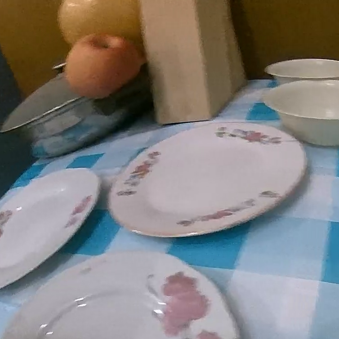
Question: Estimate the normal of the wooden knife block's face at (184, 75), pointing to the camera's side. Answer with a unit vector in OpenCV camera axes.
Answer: (-0.43, 0.39, -0.82)

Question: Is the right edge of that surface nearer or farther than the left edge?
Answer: Nearer

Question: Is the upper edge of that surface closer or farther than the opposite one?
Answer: Closer

